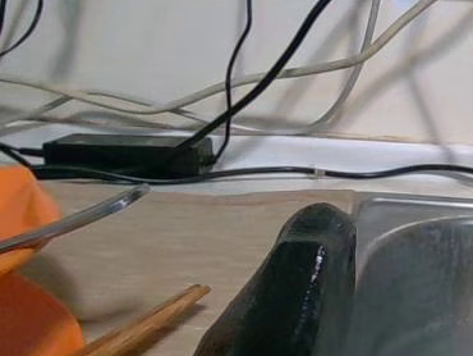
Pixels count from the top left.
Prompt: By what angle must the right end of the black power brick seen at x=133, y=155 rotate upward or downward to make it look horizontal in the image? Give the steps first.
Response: Ends: right x=212, y=163; left x=42, y=146
Result: Turn it up by 6°

